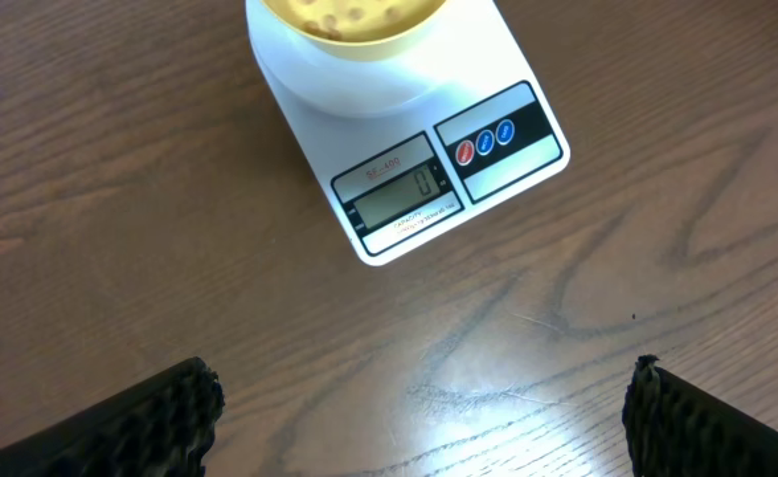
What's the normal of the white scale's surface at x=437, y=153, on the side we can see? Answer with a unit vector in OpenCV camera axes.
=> x=-0.03, y=0.03, z=-1.00
